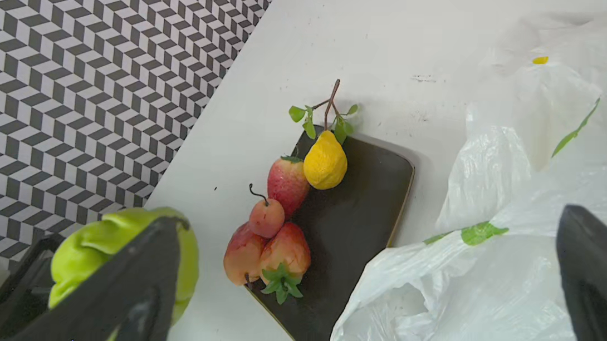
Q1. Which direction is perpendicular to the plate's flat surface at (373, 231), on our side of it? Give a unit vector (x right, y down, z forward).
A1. x=-0.59, y=-0.38, z=-0.71

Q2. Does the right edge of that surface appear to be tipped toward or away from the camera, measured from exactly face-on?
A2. toward

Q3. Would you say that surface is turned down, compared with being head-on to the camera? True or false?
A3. false

